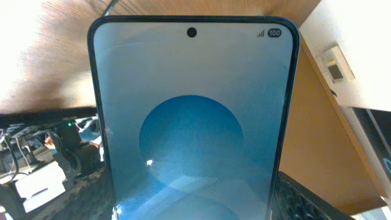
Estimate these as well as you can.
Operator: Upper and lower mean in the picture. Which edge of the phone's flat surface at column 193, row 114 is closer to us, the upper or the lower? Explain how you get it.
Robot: Normal (right, down, forward): [-0.02, 0.28, -0.96]
Result: Upper
